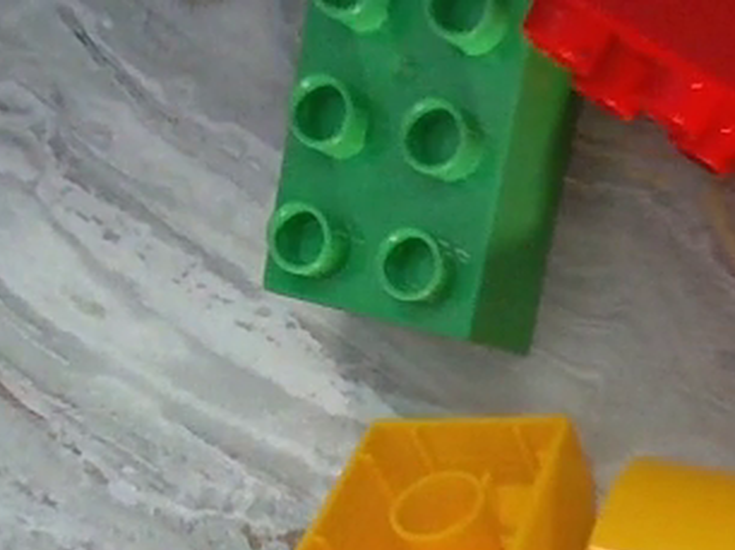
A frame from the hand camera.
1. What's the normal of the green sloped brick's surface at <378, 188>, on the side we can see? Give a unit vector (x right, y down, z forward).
(-0.50, -0.15, -0.85)
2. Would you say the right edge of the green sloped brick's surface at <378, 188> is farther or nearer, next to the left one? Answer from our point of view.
Nearer.
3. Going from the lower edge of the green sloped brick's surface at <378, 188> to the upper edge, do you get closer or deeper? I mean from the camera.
Deeper.
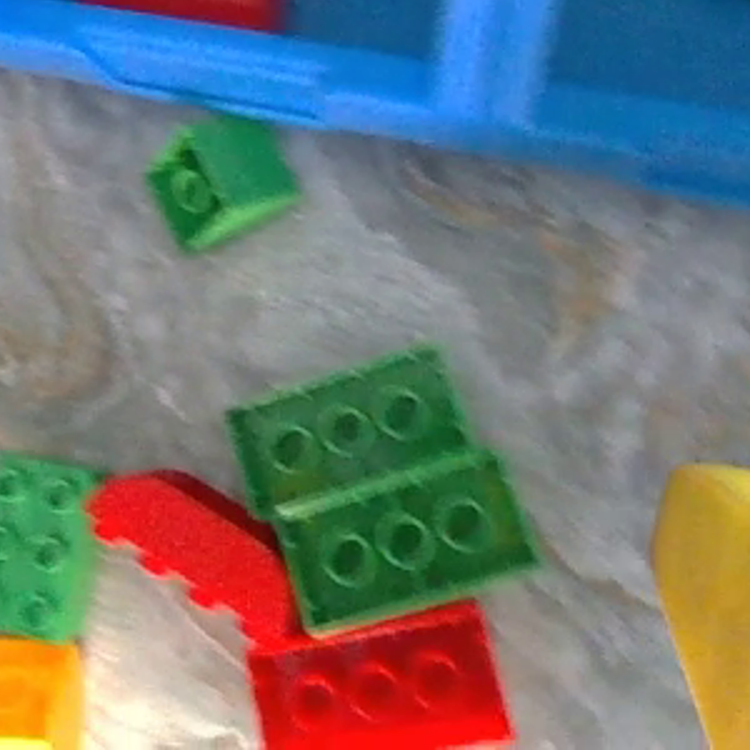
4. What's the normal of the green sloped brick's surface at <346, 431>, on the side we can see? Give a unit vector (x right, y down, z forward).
(-0.05, -0.07, -1.00)
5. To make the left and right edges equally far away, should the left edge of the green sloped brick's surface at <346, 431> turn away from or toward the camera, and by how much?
Turn it 4 degrees toward the camera.
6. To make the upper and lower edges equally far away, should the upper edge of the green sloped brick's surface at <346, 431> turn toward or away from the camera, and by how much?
Turn it 1 degree toward the camera.
